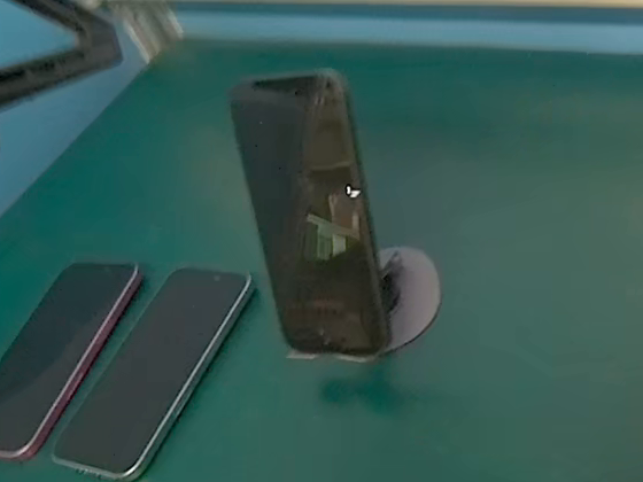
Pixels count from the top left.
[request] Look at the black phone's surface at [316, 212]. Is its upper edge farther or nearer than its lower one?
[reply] nearer
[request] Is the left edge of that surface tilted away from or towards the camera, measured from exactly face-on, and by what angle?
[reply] away from the camera by 30 degrees
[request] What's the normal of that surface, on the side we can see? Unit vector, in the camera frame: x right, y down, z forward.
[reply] x=-0.46, y=0.33, z=-0.82
